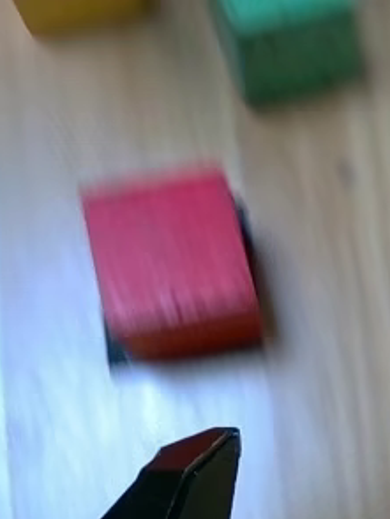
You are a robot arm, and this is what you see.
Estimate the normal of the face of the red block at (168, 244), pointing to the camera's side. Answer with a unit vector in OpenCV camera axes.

(-0.14, -0.39, -0.91)

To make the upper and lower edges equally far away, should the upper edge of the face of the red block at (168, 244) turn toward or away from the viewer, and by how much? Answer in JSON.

{"turn": "toward", "degrees": 25}

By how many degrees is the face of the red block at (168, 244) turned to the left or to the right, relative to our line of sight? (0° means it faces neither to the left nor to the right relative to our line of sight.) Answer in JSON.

{"direction": "left", "degrees": 11}

